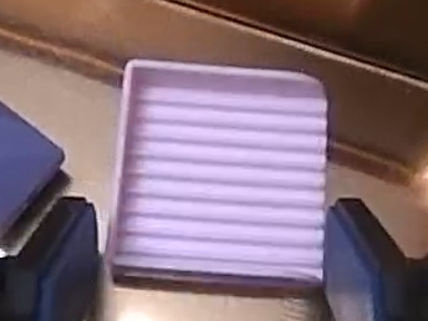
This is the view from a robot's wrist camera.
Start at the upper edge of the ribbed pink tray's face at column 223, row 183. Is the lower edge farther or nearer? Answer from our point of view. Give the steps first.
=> Normal (right, down, forward): [0.05, -0.29, -0.96]
Result: nearer
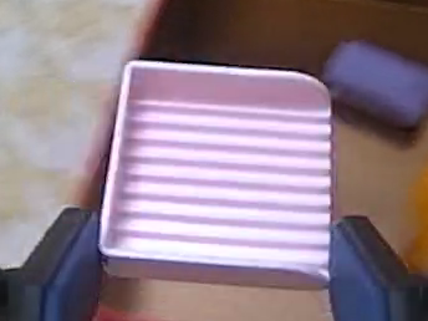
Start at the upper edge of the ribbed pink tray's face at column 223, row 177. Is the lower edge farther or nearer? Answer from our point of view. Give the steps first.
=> Normal (right, down, forward): [0.09, -0.45, -0.89]
Result: nearer
